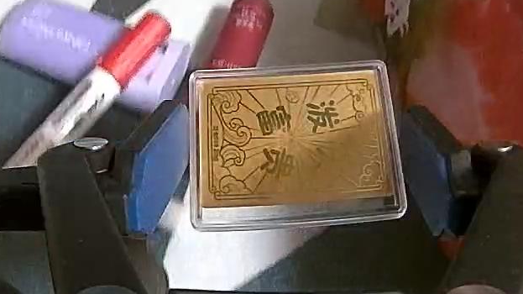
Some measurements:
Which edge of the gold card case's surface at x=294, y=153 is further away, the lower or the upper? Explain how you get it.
Normal (right, down, forward): (-0.06, -0.27, -0.96)
Result: the upper edge
